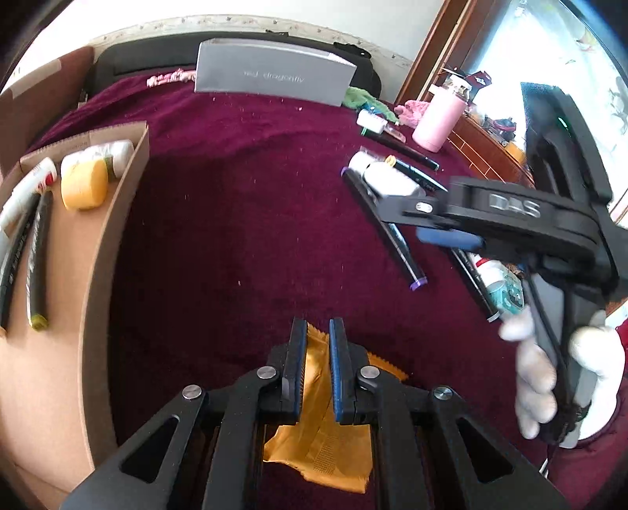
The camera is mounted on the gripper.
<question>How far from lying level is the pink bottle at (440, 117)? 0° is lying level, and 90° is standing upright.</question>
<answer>89°</answer>
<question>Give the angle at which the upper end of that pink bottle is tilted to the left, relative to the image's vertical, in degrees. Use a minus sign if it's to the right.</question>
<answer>-30</answer>
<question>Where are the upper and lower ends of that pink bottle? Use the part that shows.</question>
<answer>(457, 87) and (422, 147)</answer>
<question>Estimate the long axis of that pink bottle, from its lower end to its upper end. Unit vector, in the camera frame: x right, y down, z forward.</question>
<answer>[0.26, -0.59, -0.76]</answer>
